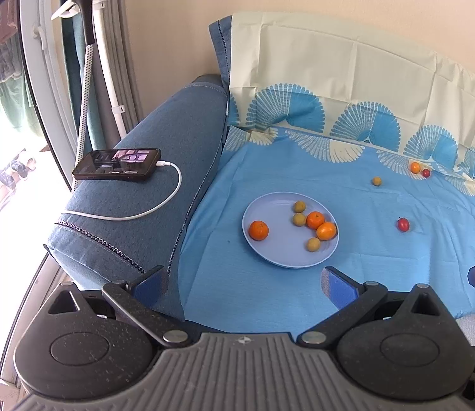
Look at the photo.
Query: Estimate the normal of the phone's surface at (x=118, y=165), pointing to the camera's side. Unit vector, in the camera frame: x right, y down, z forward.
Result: x=0.03, y=-0.68, z=-0.74
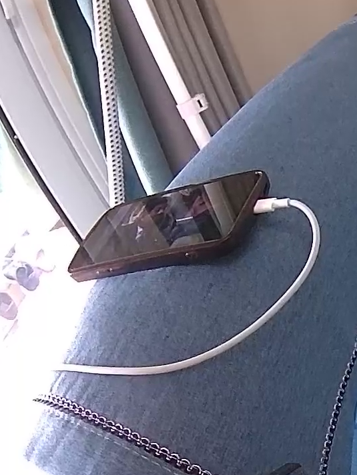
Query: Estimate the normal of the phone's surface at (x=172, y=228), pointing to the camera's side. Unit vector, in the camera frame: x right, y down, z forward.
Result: x=-0.49, y=-0.72, z=-0.48
